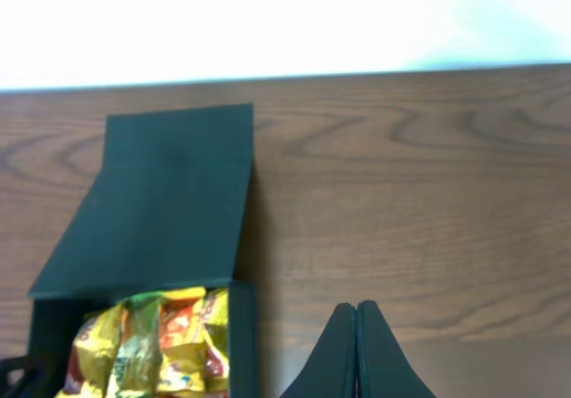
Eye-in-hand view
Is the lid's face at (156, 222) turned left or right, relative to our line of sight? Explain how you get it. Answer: Normal (right, down, forward): [-0.19, -0.66, -0.73]
Result: Left.
